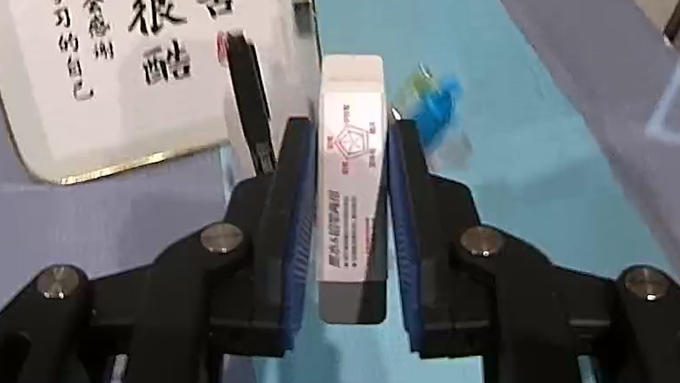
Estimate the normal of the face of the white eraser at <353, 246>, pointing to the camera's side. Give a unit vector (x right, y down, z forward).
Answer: x=-0.13, y=0.11, z=-0.99
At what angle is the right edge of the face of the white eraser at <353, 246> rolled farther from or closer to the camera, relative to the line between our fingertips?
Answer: Closer to the camera by 6°
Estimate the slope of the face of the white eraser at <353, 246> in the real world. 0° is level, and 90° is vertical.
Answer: 41°
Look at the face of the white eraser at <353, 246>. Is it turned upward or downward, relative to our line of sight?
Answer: Downward
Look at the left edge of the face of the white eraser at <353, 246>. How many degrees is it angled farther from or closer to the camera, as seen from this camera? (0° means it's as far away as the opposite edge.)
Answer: Farther from the camera by 6°
